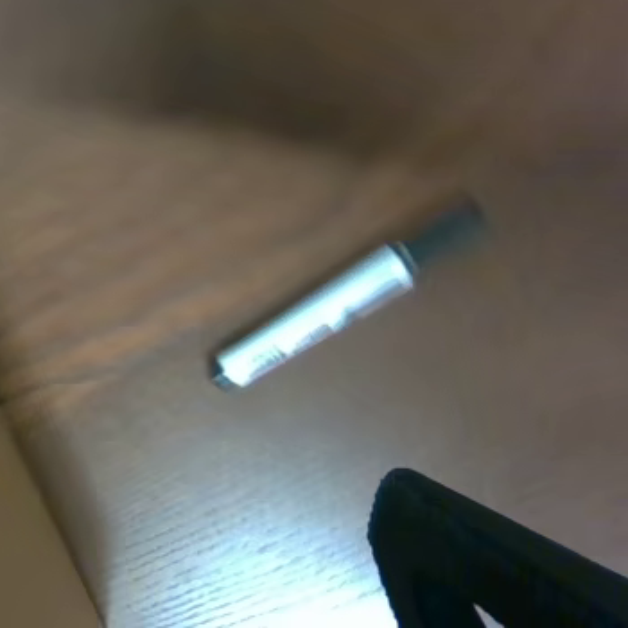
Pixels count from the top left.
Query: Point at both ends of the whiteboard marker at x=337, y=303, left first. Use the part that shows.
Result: x=215, y=382 and x=480, y=212
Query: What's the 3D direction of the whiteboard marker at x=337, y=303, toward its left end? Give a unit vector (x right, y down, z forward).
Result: [-0.82, 0.56, -0.06]
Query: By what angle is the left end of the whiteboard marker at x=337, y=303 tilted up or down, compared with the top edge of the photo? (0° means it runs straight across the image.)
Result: Down by 33°
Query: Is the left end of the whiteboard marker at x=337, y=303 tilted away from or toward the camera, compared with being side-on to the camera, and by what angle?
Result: Toward by 6°
